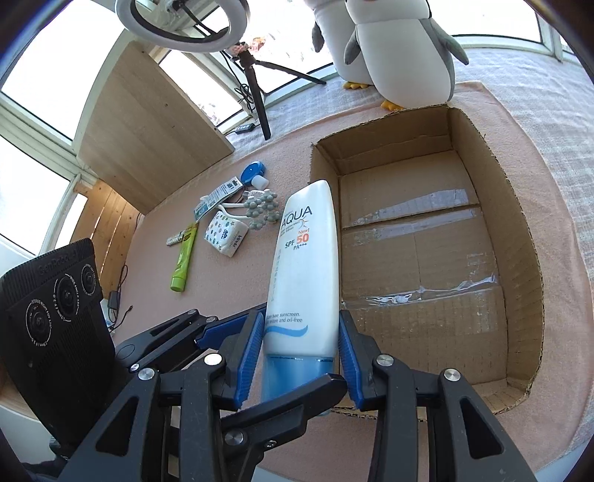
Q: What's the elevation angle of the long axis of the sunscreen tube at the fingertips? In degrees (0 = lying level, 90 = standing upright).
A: 2°
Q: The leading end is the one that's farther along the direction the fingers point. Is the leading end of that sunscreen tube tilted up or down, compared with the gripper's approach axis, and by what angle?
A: 50° up
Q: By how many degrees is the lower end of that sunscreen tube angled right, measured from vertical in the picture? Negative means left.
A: -5
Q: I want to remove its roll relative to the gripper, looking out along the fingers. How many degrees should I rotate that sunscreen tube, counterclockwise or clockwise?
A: Turn it 6° counterclockwise
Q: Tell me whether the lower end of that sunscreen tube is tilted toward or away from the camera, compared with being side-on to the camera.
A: Toward
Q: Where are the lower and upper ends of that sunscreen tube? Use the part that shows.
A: (293, 405) and (311, 179)
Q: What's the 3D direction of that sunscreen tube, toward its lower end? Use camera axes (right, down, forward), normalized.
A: (-0.09, 0.87, -0.48)
